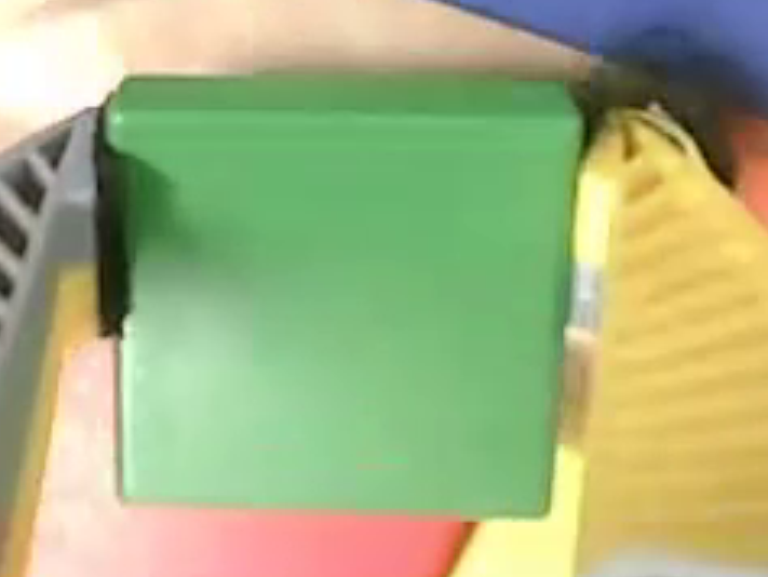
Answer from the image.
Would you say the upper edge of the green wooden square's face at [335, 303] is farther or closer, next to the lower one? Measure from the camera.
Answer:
closer
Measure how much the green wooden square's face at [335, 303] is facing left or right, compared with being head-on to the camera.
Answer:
left by 3 degrees
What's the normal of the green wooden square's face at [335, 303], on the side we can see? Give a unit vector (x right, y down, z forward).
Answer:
(-0.02, 0.46, -0.89)
